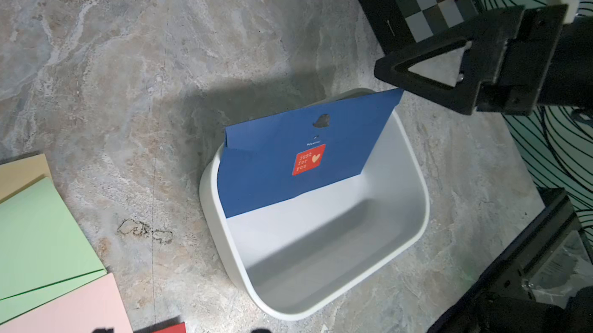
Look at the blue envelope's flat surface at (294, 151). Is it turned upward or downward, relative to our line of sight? down
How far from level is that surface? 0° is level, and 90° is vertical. 47 degrees
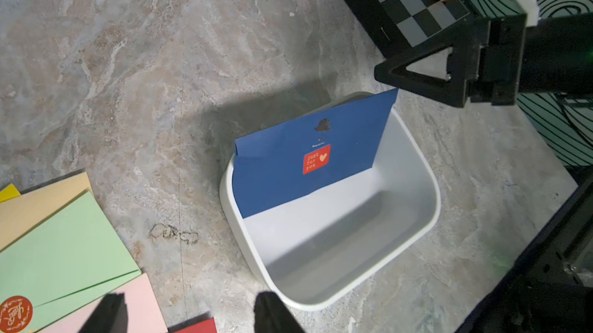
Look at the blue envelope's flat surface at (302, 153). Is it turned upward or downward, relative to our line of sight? down
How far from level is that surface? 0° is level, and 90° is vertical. 47 degrees
